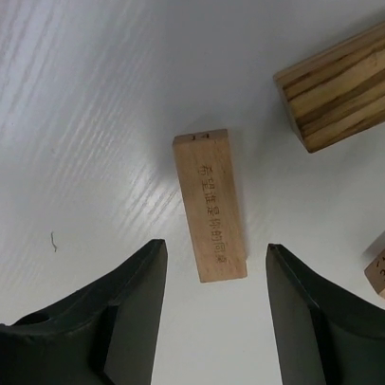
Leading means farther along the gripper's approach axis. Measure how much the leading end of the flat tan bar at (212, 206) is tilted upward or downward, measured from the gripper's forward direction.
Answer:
Up by 65°.
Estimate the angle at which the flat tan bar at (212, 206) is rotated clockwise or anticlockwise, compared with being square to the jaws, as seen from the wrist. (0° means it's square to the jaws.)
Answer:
Anticlockwise by 10°.
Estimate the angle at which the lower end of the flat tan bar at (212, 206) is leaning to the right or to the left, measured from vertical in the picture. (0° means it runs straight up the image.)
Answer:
Right by 11°.
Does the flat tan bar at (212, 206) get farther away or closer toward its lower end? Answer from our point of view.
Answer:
Farther away.
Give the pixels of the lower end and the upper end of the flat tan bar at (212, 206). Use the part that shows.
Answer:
(226, 281) and (198, 131)
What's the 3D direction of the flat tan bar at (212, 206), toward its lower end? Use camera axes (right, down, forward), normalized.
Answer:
[0.19, 0.91, 0.37]
